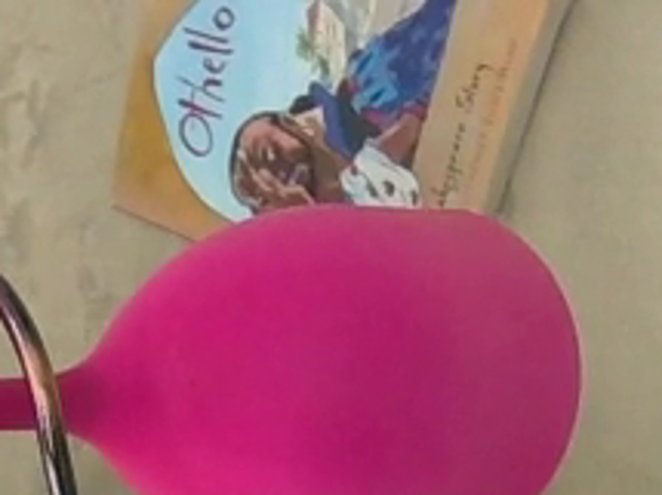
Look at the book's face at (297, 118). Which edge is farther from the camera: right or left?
Left
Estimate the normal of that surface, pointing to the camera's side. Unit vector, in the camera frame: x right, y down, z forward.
[-0.60, -0.01, -0.80]
